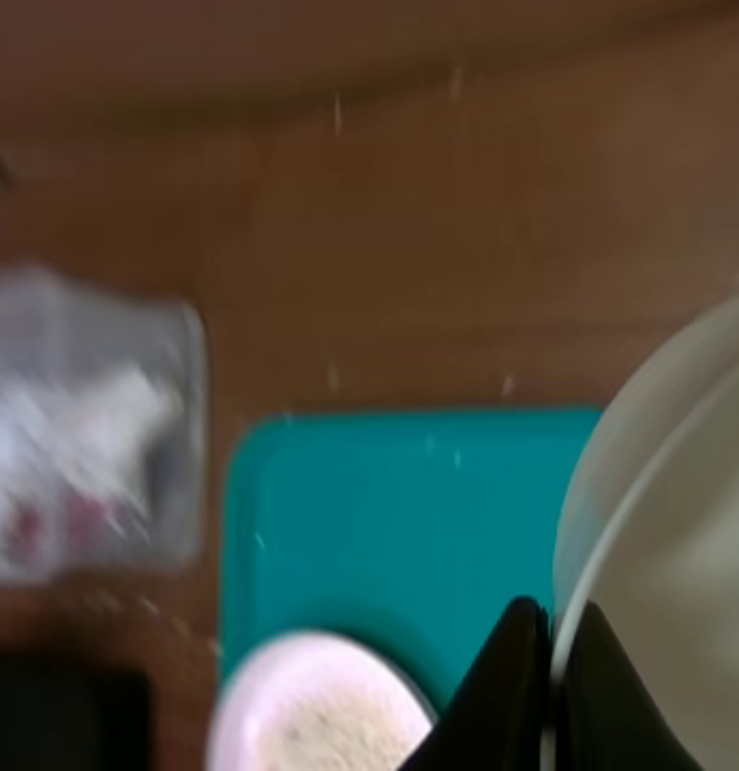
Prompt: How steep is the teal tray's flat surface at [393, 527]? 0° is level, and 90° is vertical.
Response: 1 deg

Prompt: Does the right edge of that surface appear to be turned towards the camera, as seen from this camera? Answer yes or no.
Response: yes

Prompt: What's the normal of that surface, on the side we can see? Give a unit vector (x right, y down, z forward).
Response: x=-0.64, y=-0.08, z=-0.76

